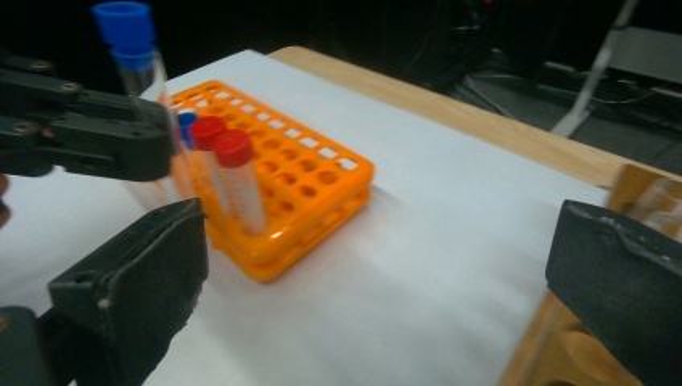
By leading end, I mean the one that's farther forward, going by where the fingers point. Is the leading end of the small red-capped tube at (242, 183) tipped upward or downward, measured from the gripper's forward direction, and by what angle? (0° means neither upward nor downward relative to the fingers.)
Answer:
downward by 61 degrees
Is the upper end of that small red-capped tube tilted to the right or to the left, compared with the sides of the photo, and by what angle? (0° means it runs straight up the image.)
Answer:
to the left by 15 degrees
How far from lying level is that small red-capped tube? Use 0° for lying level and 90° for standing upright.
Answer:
85 degrees
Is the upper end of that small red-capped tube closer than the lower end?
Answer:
yes
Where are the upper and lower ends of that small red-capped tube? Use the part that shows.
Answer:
(228, 130) and (255, 235)
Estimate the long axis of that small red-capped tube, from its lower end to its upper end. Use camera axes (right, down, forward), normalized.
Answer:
x=0.02, y=-0.68, z=-0.73
